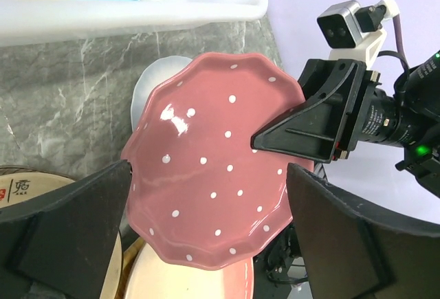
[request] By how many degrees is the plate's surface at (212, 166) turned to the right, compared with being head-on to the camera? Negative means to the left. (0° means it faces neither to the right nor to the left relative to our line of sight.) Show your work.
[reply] Normal (right, down, forward): [0.49, 0.23, -0.84]
Result: 29
